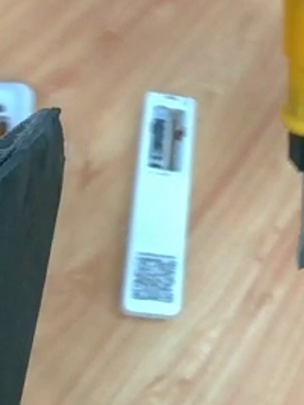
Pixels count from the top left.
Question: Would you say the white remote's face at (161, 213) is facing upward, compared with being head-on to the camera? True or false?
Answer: true

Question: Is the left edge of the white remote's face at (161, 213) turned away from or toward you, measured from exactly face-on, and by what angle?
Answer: 8 degrees toward me

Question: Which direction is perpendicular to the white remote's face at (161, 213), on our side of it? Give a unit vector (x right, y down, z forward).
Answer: x=0.12, y=-0.30, z=-0.95

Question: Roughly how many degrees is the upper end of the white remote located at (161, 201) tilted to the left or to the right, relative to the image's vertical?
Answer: 7 degrees to the right

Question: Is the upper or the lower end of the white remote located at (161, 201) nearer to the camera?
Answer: the lower end

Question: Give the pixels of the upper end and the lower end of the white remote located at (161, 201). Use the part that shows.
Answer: (174, 93) and (147, 318)

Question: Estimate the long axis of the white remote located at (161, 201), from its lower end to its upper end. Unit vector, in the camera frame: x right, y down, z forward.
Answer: x=0.12, y=-0.94, z=0.31

